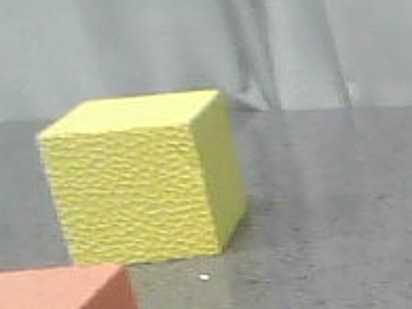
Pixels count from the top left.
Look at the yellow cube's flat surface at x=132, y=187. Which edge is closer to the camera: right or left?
the right edge
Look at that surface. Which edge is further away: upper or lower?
the lower edge
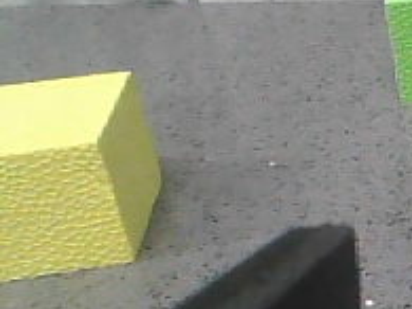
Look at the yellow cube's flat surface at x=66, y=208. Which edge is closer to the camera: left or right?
the right edge
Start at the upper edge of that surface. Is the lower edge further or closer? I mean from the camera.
further
